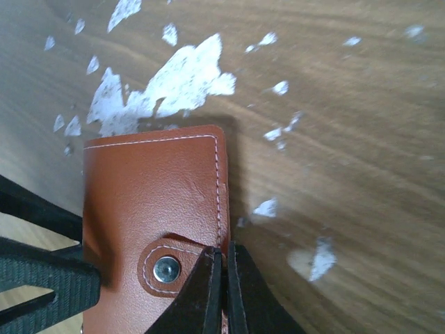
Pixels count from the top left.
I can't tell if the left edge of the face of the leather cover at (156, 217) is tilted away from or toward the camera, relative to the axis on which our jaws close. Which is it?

Away from the camera.

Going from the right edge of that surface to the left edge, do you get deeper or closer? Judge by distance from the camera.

Deeper.

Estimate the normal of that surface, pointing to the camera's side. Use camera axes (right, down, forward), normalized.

[-0.37, -0.05, -0.93]

